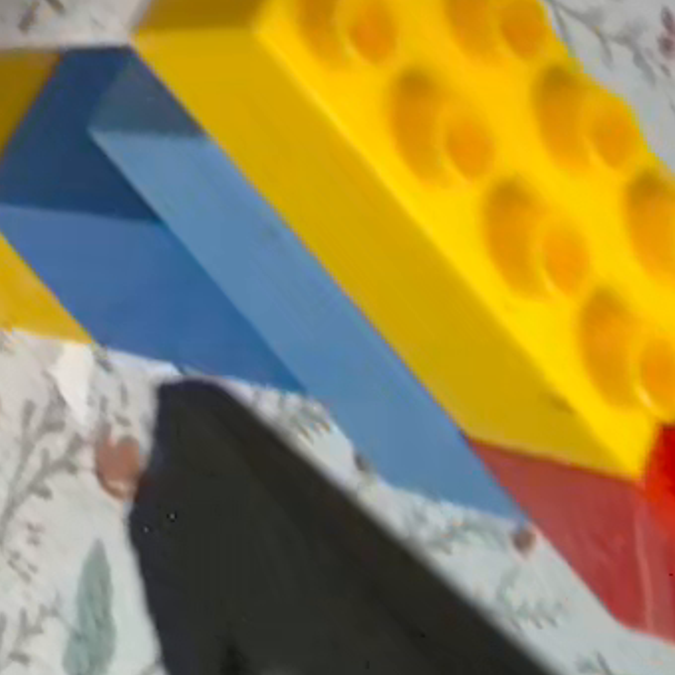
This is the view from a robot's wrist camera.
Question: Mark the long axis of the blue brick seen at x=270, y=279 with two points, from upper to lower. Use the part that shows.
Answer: x=87, y=71 and x=493, y=534

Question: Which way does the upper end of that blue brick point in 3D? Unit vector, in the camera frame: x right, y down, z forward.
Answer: [-0.51, -0.61, -0.61]

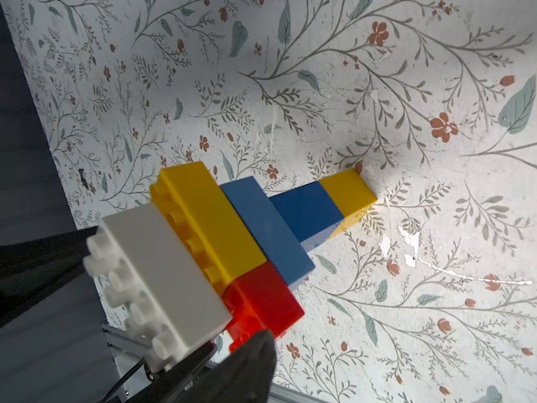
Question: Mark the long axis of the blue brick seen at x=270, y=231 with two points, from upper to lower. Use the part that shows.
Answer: x=234, y=177 and x=304, y=282

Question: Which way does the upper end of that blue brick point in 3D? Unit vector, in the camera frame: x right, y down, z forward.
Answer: [-0.52, -0.81, 0.28]

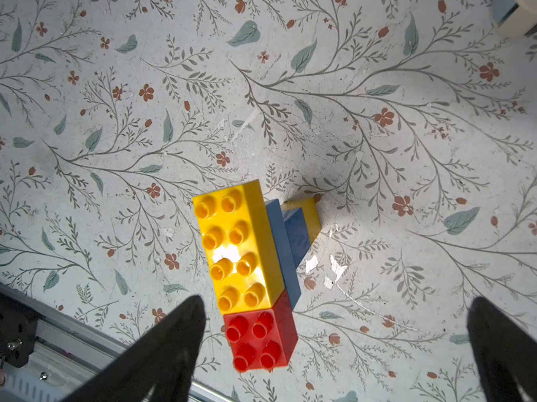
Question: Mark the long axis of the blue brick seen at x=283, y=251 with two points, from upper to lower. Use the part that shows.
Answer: x=271, y=200 and x=297, y=307

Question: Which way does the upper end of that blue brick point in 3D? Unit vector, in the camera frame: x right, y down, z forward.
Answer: [-0.26, -0.96, -0.11]

